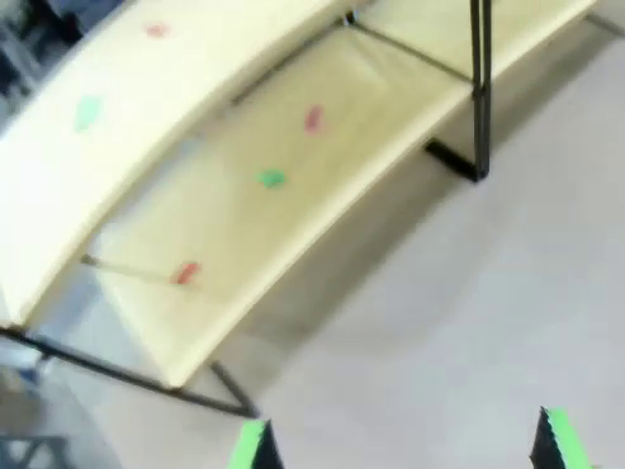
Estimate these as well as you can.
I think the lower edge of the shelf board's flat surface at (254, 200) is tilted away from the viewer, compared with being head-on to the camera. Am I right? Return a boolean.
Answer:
false
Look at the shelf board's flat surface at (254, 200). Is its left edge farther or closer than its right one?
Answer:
farther
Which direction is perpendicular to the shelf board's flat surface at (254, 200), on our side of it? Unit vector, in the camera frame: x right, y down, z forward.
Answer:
[-0.31, -0.44, -0.84]
